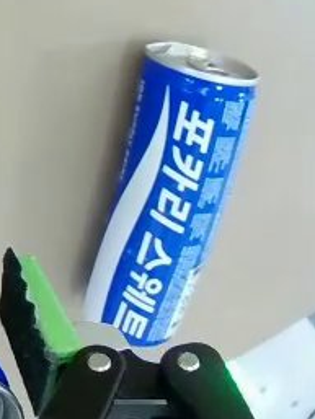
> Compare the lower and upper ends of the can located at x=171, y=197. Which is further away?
Lower.
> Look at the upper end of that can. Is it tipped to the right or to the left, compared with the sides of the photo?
Right.
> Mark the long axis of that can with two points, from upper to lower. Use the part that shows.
x=204, y=48 and x=123, y=341
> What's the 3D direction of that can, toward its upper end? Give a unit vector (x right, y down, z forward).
x=0.26, y=-0.88, z=-0.40
